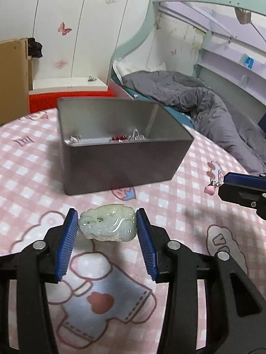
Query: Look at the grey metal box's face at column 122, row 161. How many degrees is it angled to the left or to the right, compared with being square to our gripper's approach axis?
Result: 22 degrees to the right
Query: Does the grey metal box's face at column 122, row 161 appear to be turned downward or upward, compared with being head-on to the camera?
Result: Downward
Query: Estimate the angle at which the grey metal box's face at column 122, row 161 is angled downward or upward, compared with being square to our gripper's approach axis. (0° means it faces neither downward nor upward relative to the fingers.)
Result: 34 degrees downward
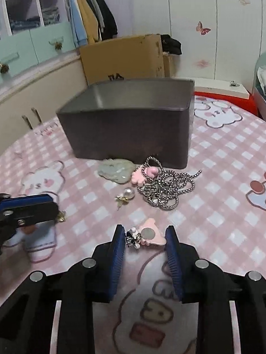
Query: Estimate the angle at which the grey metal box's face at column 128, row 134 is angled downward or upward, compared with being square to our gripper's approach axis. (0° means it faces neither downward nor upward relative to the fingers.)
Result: 37 degrees downward
